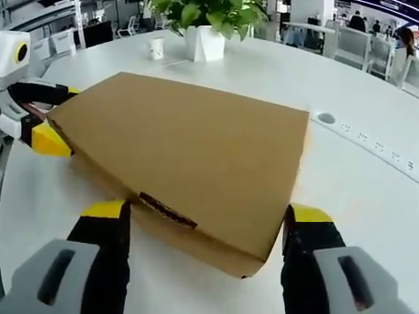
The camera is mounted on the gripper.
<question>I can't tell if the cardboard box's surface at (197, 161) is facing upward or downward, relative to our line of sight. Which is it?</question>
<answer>Up.</answer>
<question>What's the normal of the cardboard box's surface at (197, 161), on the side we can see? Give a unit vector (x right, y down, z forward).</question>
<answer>x=-0.03, y=-0.67, z=-0.74</answer>
